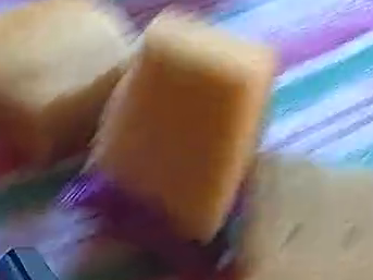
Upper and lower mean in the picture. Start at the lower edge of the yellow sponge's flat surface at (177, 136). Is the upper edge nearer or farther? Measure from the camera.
nearer

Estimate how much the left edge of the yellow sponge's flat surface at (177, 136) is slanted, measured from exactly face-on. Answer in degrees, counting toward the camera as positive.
-21

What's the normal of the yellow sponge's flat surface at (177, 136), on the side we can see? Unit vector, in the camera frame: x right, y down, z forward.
(-0.32, 0.38, -0.87)

